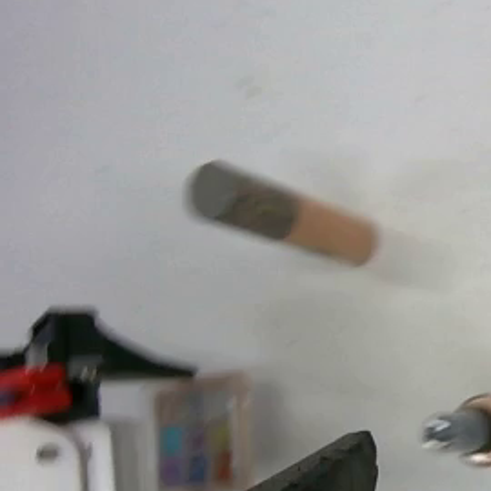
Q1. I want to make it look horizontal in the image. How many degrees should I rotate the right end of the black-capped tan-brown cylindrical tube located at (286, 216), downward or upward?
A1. Turn it 19 degrees up.

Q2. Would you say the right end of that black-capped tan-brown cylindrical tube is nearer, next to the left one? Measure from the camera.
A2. No.

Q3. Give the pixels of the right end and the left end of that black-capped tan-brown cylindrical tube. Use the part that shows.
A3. (375, 247) and (188, 182)

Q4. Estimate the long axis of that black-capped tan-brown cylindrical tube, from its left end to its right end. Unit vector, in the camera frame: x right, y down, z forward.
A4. x=0.73, y=0.20, z=0.66

